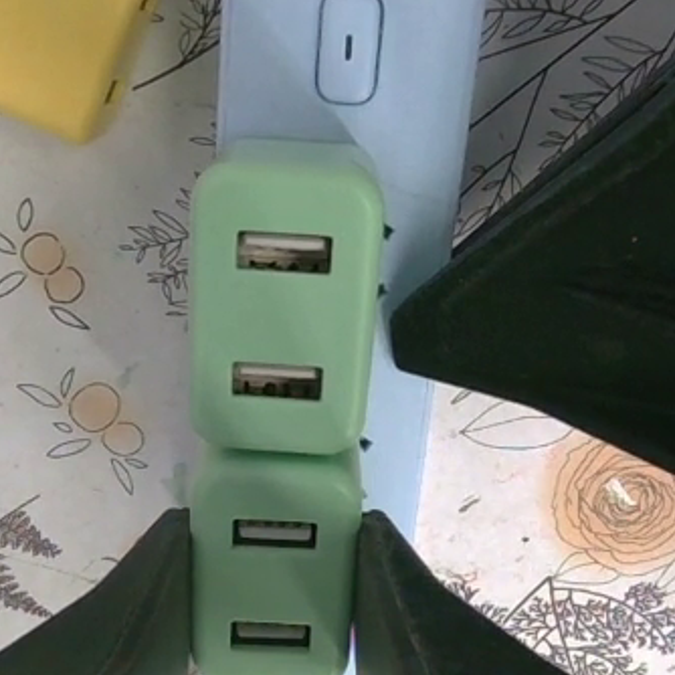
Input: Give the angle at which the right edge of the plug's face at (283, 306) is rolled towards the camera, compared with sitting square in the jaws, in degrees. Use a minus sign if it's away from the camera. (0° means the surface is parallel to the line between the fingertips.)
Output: 2
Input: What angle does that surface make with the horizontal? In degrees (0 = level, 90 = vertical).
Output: 1 degree
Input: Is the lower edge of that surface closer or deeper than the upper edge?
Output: deeper
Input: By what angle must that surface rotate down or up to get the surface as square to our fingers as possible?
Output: turn it down by 28 degrees
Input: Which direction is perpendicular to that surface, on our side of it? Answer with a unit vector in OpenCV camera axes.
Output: [0.02, 0.29, -0.96]
